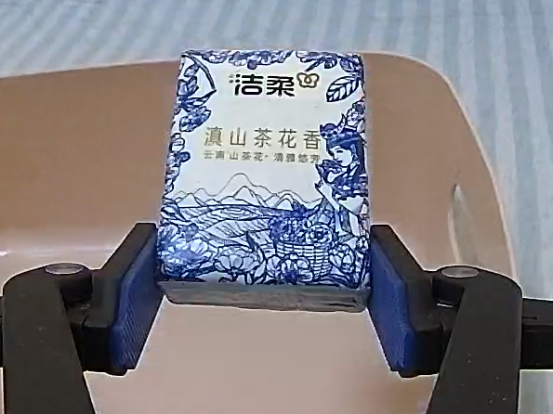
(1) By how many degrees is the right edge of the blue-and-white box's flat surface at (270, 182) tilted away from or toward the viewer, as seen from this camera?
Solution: 4° toward
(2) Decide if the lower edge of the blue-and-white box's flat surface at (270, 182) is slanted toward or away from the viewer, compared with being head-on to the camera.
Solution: Toward
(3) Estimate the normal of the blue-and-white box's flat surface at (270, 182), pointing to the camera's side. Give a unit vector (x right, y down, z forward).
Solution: x=-0.05, y=-0.46, z=-0.88
